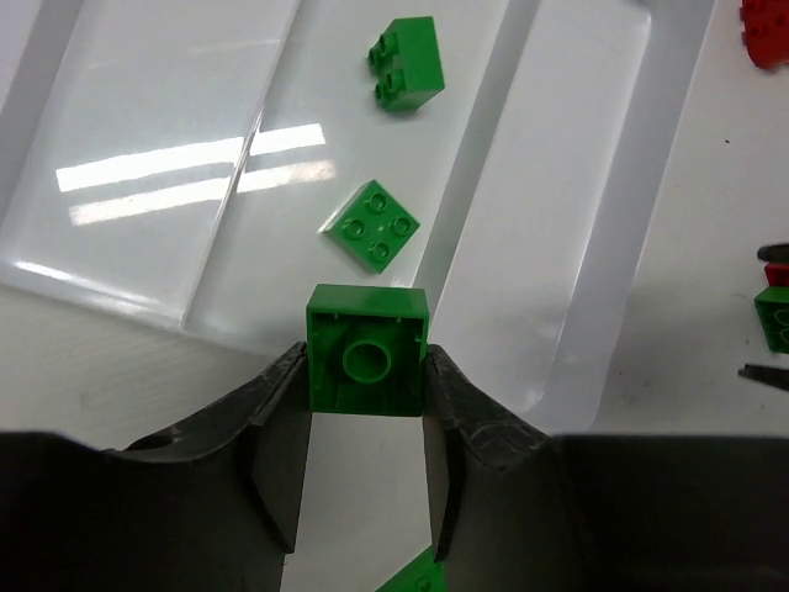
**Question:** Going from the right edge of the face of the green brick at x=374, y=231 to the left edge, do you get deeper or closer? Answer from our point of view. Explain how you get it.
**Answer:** Normal (right, down, forward): (0.35, 0.10, -0.93)
Result: closer

